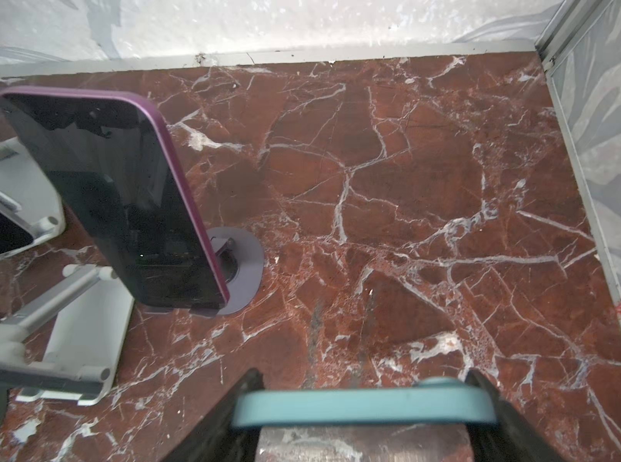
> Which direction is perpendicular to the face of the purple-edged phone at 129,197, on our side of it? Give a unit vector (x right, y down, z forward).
[-0.14, 0.63, -0.77]
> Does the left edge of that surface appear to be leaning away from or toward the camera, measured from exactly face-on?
away
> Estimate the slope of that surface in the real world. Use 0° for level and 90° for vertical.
55°
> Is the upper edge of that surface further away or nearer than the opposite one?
nearer
